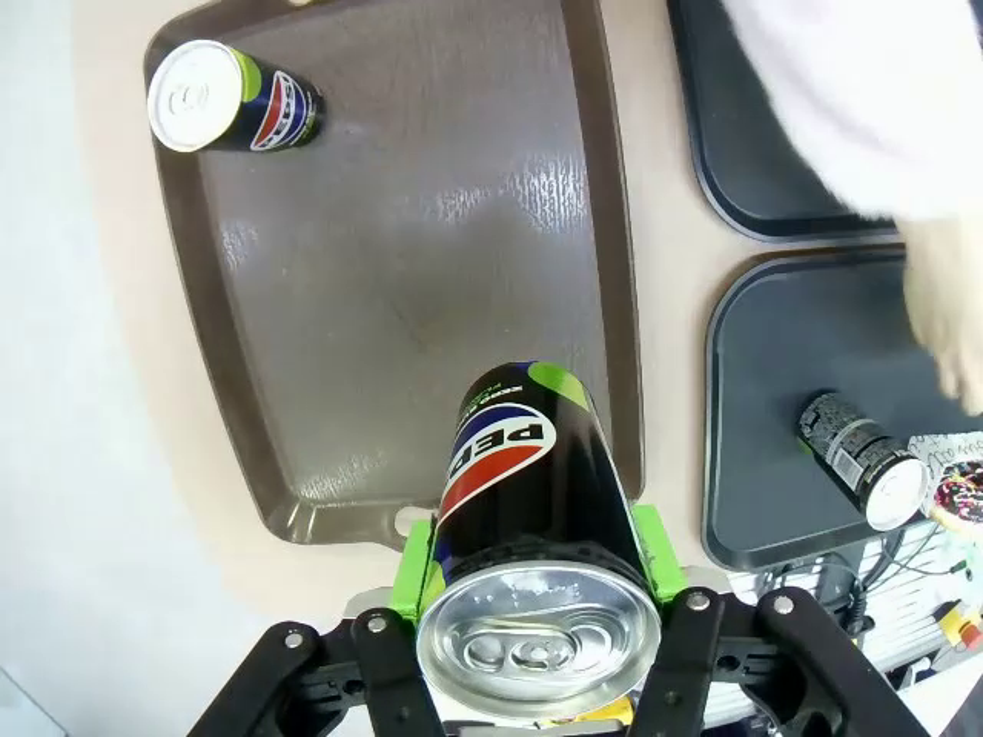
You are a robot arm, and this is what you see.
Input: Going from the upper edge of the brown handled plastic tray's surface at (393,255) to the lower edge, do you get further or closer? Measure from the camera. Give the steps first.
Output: Normal (right, down, forward): x=-0.02, y=0.36, z=-0.93
Result: further
